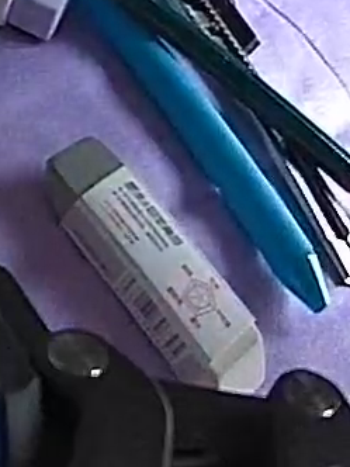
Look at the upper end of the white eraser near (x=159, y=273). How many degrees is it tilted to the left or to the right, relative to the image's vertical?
38 degrees left
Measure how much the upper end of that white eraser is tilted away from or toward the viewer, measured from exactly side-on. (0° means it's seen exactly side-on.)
6 degrees away
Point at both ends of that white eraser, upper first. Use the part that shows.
(x=59, y=151) and (x=252, y=396)
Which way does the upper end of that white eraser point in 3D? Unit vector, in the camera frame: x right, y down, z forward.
x=-0.66, y=-0.74, z=0.12
